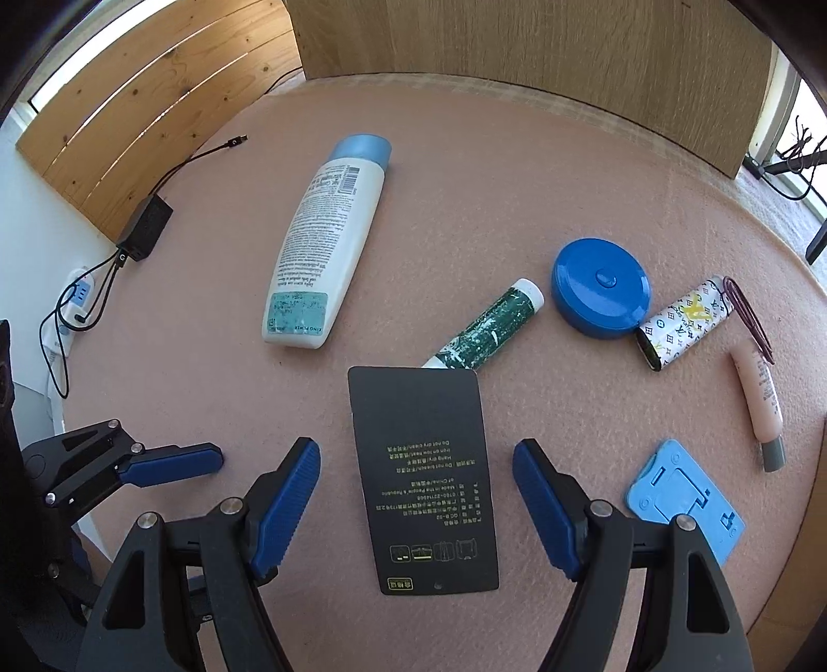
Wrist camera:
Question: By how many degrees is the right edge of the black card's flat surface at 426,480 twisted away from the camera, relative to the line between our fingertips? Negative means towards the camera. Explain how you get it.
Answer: Normal (right, down, forward): (-0.14, -0.23, -0.96)
Line between the fingertips: (1.00, 0.00, 0.00)
Result: -8

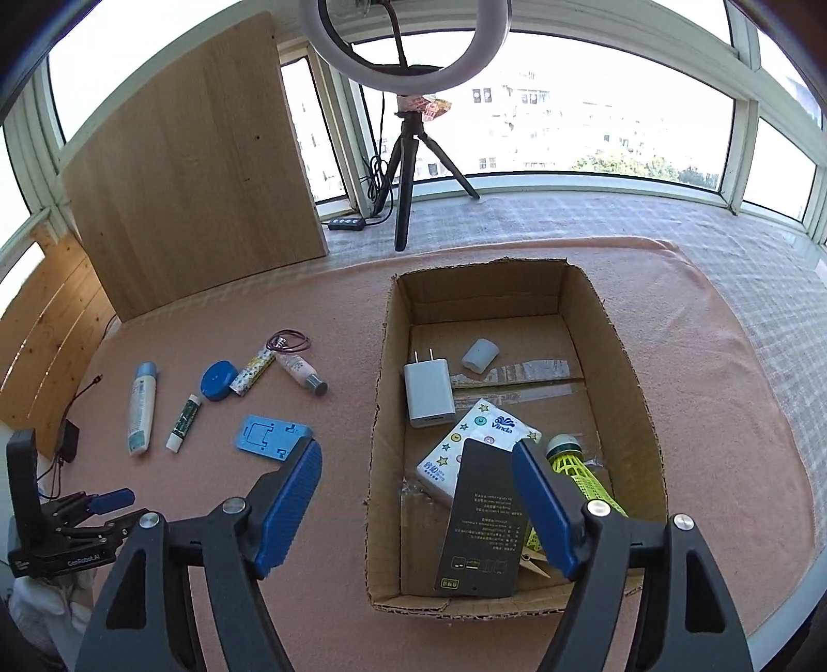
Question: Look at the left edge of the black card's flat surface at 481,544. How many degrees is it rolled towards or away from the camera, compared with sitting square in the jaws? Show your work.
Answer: Normal (right, down, forward): (0.03, -0.50, -0.87)
Line between the fingertips: (1.00, 0.00, 0.00)
Result: 2 degrees towards

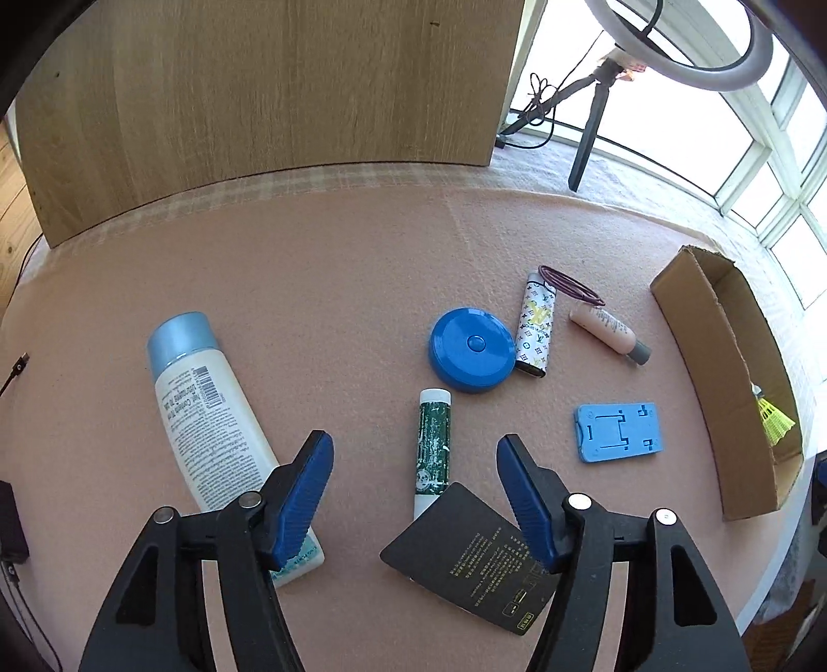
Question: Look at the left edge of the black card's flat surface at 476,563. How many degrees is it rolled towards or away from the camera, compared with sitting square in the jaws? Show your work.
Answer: Normal (right, down, forward): (0.31, -0.41, -0.86)
Line between the fingertips: (1.00, 0.01, 0.01)
Result: 17 degrees towards

